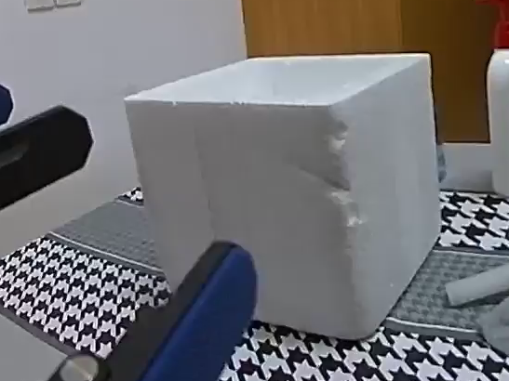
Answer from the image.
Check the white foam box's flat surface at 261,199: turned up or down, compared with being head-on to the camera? Down.
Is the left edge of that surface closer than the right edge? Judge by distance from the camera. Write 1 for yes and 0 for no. 0
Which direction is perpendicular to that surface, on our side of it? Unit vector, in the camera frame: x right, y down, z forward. x=-0.55, y=0.37, z=-0.75
